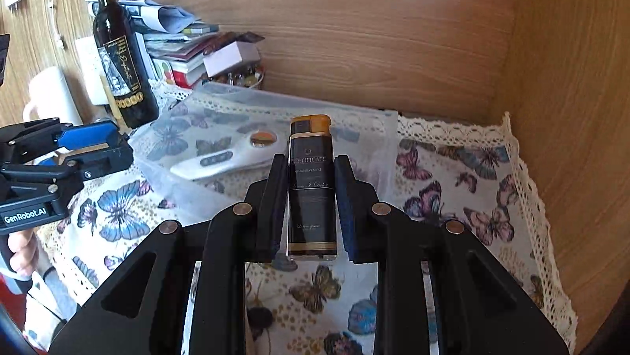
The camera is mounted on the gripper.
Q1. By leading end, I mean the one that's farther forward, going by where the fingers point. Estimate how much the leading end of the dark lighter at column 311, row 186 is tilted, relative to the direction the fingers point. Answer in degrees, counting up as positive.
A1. 37

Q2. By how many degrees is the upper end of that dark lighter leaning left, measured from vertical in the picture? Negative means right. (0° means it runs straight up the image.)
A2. 0

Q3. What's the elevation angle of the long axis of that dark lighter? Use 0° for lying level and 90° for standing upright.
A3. 18 degrees

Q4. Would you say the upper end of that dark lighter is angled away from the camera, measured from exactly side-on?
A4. yes

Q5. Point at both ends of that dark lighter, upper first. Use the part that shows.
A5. column 311, row 114 and column 310, row 258

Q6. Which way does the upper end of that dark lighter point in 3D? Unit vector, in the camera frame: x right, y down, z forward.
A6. (0.00, -0.93, 0.36)

